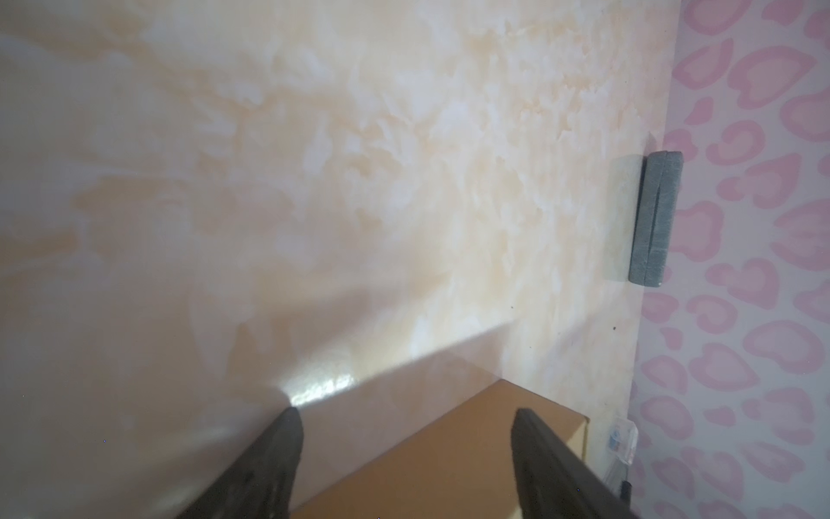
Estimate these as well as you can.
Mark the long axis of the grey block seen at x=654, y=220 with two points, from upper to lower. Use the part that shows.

x=666, y=151 and x=643, y=285

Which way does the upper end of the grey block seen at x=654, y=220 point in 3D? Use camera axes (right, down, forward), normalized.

[0.02, -0.98, -0.18]

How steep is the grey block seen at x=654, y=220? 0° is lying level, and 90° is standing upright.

1°

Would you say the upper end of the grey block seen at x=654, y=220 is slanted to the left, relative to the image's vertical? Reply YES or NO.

NO

